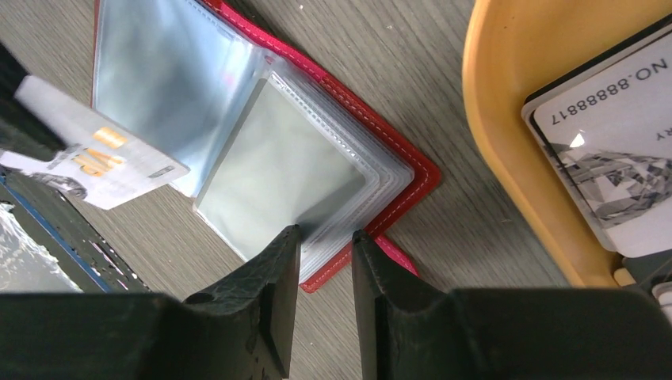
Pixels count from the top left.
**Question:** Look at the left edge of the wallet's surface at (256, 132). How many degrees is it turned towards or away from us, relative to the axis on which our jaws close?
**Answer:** 24° away

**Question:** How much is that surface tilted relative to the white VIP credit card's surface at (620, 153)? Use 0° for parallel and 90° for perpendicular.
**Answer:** 2°

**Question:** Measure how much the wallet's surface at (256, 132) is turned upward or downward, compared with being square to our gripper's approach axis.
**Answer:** 22° up

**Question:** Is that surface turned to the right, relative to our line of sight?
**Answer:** No

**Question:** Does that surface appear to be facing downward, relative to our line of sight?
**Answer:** Yes

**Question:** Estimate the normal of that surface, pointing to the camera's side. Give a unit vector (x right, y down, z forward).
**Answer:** (-0.40, 0.42, -0.82)

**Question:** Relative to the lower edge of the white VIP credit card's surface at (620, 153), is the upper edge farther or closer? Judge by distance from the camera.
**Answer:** Closer

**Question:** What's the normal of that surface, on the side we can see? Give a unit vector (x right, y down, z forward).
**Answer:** (-0.41, 0.44, -0.80)

